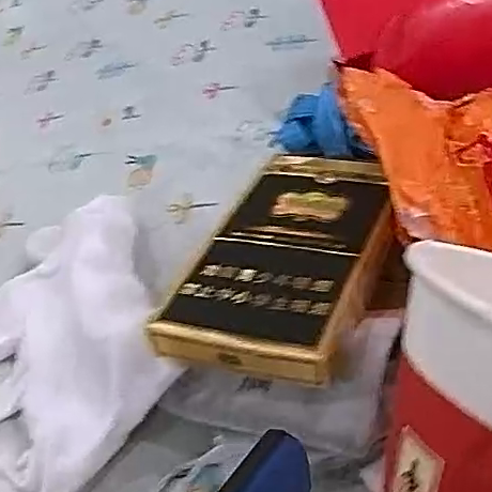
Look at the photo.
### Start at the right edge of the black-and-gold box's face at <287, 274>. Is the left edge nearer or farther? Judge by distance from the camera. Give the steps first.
Normal (right, down, forward): (-0.22, -0.78, -0.59)
Result: farther

